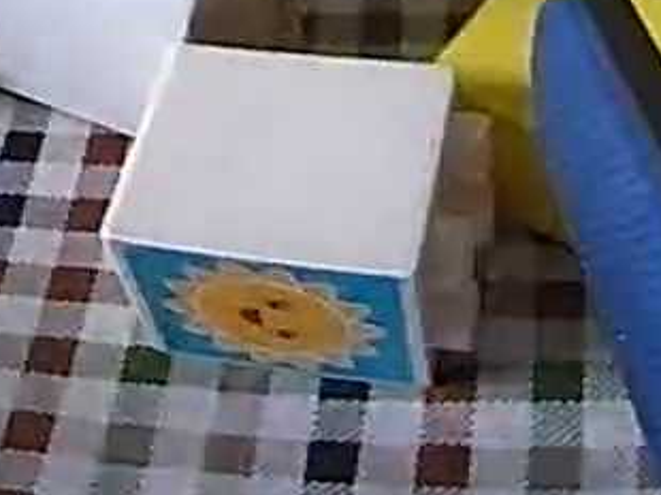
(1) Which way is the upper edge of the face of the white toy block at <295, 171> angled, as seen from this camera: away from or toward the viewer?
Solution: away from the viewer
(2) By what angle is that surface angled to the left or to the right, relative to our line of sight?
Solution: to the left by 10 degrees
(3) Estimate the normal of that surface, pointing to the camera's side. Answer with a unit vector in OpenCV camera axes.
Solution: x=-0.12, y=-0.50, z=-0.86
